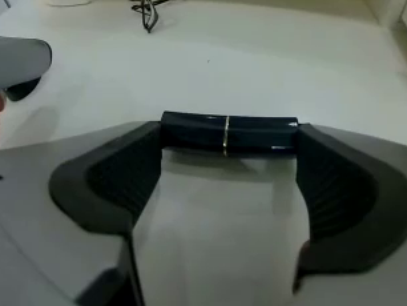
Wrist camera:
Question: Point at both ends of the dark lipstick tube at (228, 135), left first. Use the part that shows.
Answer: (159, 129) and (299, 136)

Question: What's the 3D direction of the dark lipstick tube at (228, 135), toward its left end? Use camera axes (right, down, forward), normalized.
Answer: x=-0.98, y=-0.09, z=0.17

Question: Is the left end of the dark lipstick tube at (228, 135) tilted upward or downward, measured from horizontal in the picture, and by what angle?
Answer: 3 deg up

